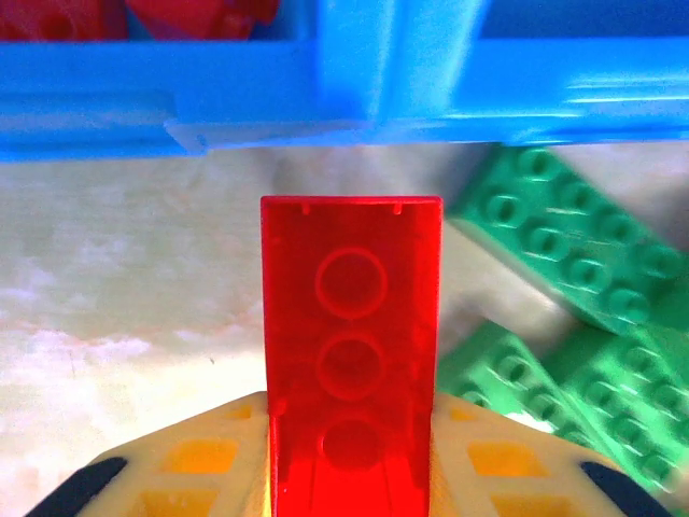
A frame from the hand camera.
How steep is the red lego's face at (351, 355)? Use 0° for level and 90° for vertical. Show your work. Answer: Normal (right, down, forward): x=0.01, y=0.08, z=-1.00
Up: x=0.09, y=0.08, z=-0.99
Result: 5 deg
